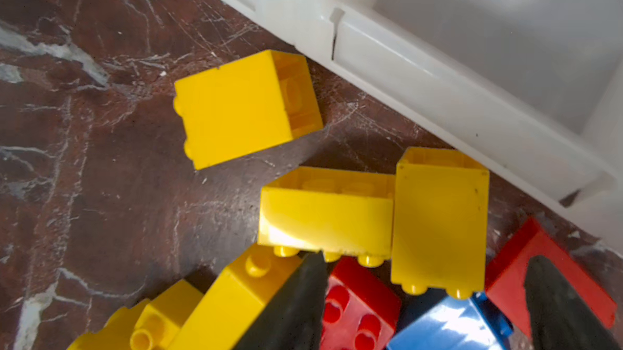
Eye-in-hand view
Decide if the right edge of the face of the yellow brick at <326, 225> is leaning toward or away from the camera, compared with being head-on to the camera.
toward the camera

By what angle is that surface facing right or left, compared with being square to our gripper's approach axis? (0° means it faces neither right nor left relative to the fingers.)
left by 6 degrees

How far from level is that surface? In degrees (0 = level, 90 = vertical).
1 degree

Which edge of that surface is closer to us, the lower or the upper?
the upper edge

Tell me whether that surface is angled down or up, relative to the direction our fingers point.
up

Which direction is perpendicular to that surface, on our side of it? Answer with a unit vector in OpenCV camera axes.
(-0.36, 0.25, -0.90)

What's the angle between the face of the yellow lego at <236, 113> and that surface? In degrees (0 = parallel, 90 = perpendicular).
1 degree

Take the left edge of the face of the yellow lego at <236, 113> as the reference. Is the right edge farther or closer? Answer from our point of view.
closer

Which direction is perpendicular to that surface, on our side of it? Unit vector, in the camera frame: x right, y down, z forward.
(-0.36, 0.24, -0.90)

